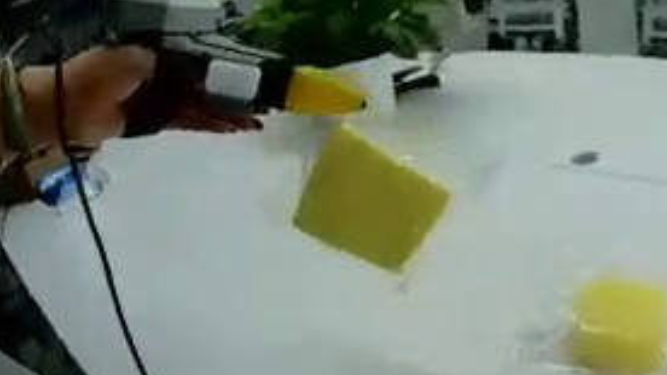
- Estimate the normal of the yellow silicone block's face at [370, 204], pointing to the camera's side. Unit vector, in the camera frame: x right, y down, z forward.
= x=-0.20, y=0.21, z=-0.96
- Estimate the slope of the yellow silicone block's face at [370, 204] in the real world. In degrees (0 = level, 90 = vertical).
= 76 degrees
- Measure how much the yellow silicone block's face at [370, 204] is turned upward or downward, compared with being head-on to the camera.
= 14 degrees downward
